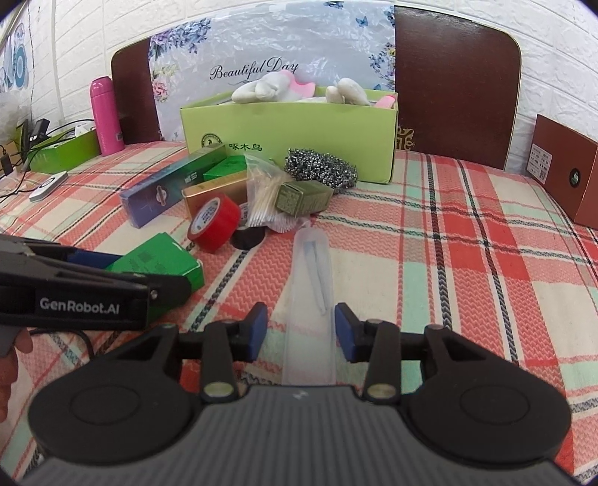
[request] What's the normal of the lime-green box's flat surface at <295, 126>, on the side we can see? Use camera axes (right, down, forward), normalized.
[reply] (-0.33, 0.62, -0.71)
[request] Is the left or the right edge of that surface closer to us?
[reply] the right edge
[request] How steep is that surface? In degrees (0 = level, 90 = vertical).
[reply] 88°
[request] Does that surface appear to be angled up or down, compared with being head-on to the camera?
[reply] down
